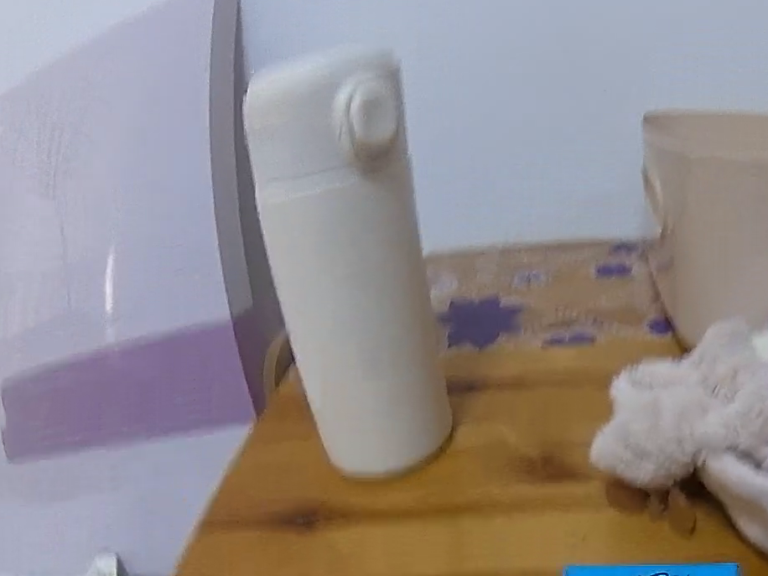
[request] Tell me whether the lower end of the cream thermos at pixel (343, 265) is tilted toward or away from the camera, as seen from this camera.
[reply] away from the camera
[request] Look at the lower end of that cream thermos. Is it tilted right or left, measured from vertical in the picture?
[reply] right
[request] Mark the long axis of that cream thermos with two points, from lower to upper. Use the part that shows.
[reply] (402, 473) and (307, 55)
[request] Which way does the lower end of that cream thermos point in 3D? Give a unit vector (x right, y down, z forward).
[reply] [0.22, 0.90, 0.39]
